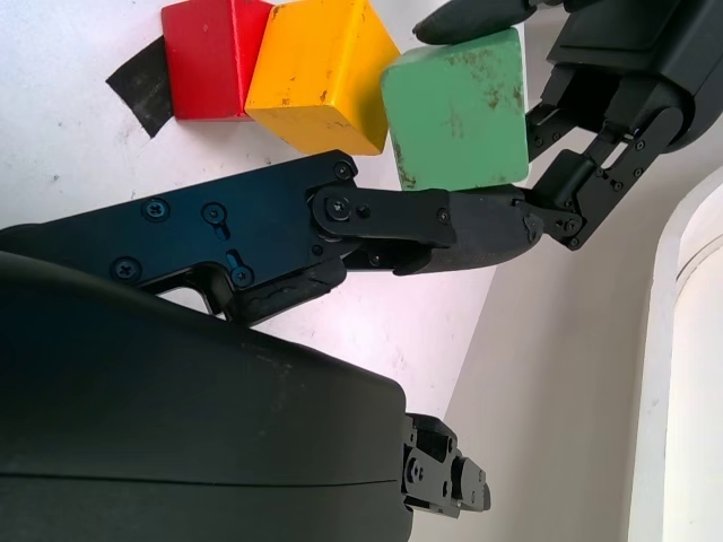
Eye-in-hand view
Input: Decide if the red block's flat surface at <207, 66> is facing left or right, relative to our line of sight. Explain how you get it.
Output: Normal (right, down, forward): x=-0.54, y=0.27, z=-0.80
Result: left
